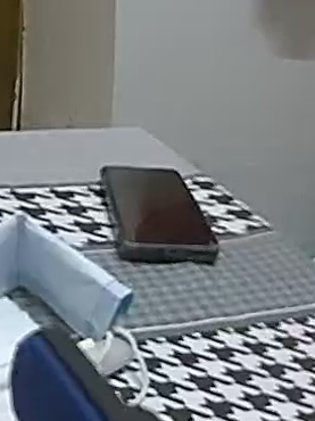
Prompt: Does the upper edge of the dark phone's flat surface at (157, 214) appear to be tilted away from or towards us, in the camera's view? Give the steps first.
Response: Normal (right, down, forward): [0.14, -0.92, -0.38]
Result: Away

